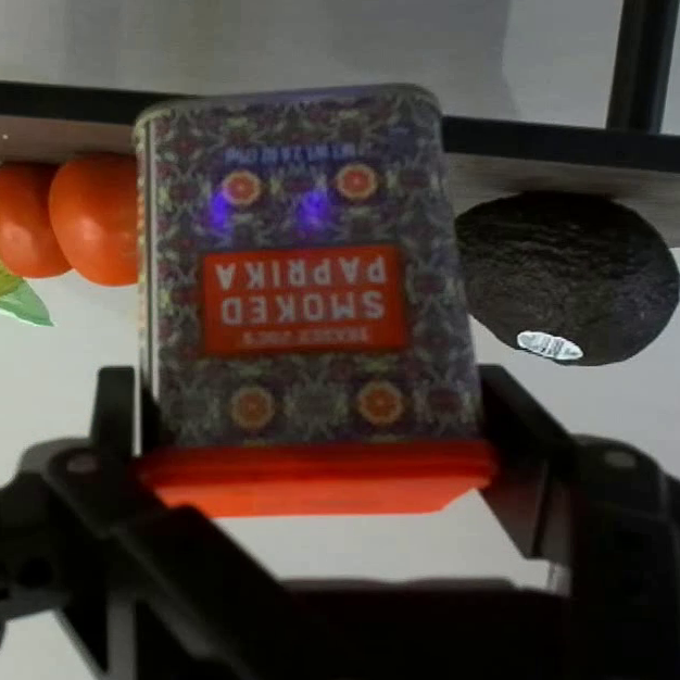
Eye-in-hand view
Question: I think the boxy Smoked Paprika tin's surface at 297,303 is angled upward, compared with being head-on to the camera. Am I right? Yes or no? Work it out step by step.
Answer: Normal (right, down, forward): [0.10, -0.34, -0.93]
Result: yes

